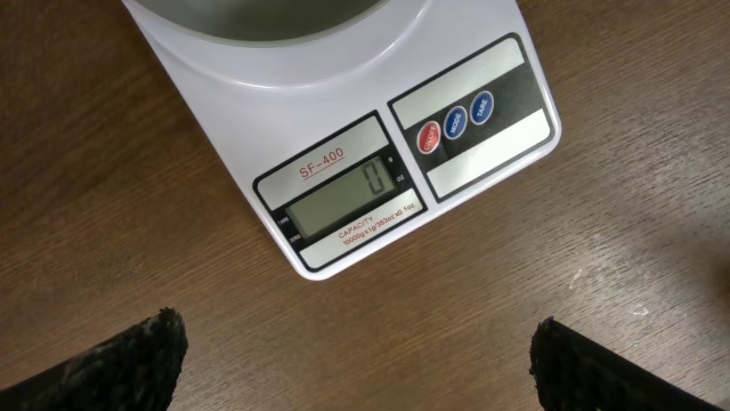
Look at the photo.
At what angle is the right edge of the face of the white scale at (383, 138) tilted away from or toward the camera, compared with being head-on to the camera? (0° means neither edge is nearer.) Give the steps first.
Normal (right, down, forward): [0.12, 0.26, -0.96]
Result: away by 10°
